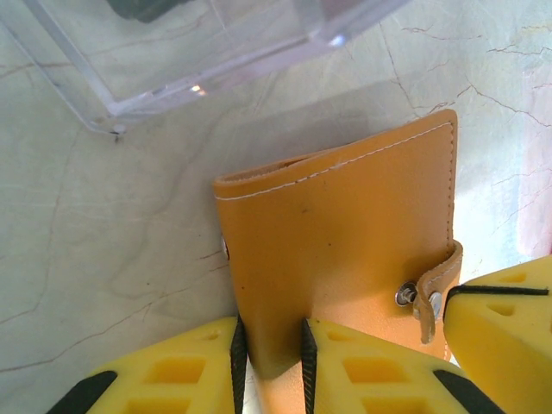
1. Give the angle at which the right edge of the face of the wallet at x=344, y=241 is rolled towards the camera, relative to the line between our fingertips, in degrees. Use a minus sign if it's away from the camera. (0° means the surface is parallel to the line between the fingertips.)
-28
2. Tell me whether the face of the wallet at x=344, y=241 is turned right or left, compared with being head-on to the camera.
Right
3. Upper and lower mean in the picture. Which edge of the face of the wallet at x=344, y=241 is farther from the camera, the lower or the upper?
Lower
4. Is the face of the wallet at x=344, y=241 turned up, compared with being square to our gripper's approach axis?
Yes
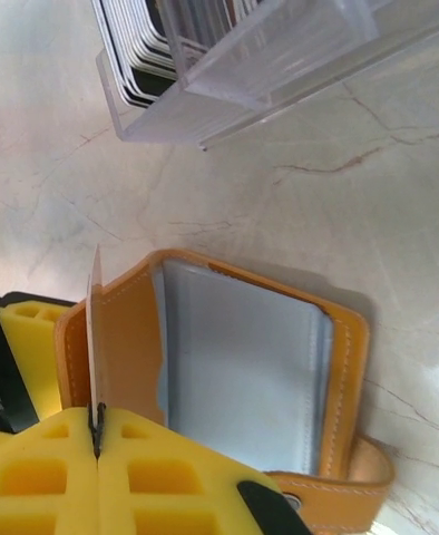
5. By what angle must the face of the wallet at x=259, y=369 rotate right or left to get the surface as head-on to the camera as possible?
Turn it right by 31°
